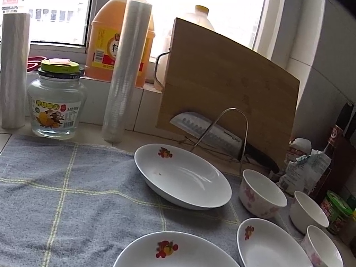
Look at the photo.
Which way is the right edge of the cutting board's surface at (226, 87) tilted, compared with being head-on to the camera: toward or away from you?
away
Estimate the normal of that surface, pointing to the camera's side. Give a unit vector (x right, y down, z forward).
[0.33, 0.10, -0.94]
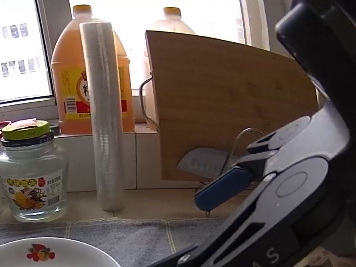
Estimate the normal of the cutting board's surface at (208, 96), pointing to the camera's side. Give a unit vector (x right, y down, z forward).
[0.30, -0.11, -0.95]
